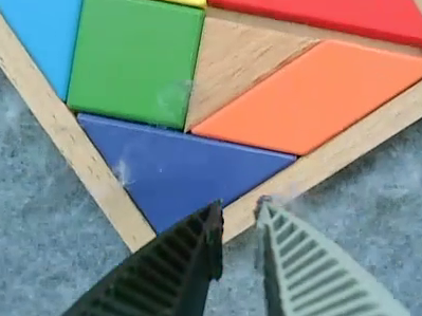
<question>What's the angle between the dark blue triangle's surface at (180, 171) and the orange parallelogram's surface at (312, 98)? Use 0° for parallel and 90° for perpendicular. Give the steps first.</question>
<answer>Normal (right, down, forward): [-0.06, 0.19, -0.98]
Other normal: [-0.07, 0.13, -0.99]
Result: 3 degrees</answer>
